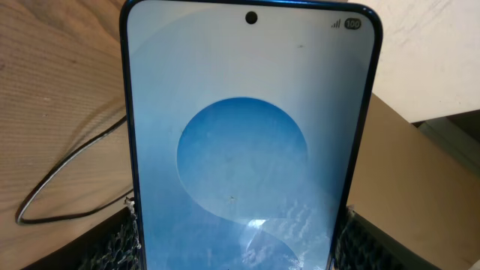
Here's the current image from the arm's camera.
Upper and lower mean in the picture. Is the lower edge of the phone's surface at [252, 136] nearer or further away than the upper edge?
further away
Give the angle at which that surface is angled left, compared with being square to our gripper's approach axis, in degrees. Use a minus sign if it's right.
0
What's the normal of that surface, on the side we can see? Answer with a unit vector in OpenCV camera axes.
(-0.01, 0.29, -0.96)
